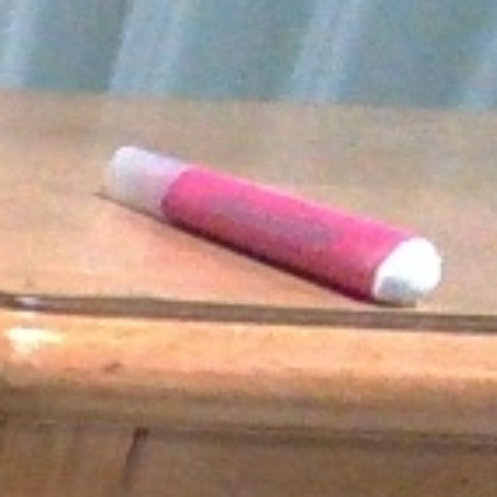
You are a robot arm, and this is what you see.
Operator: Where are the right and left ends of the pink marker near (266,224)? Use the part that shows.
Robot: (436,285) and (107,167)
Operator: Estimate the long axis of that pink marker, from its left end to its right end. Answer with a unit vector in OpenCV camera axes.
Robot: [0.55, 0.27, -0.79]
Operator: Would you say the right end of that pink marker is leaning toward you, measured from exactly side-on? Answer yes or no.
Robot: yes
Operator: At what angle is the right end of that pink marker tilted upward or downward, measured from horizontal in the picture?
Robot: downward by 20 degrees
